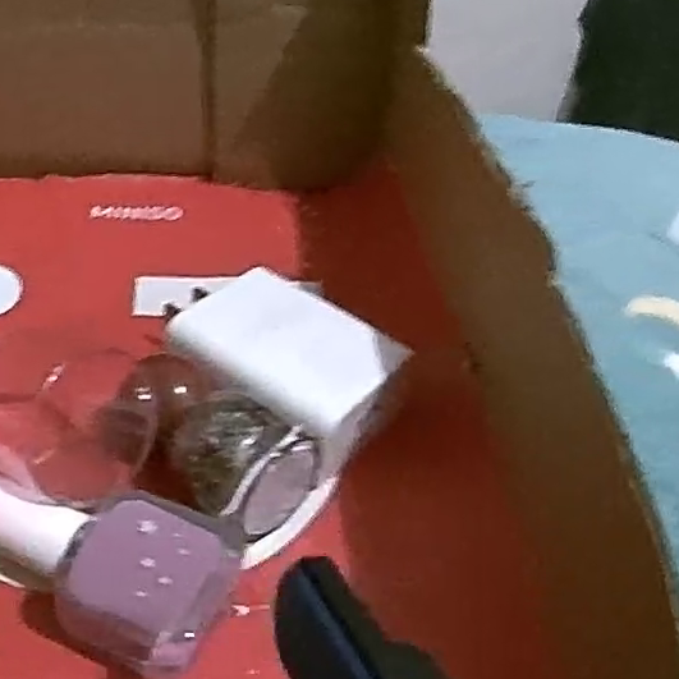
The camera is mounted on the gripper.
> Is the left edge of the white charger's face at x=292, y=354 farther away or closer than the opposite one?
Closer
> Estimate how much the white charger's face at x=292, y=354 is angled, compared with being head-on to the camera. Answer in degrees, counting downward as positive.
-51
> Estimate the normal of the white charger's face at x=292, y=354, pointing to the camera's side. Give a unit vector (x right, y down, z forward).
[0.15, -0.78, -0.60]
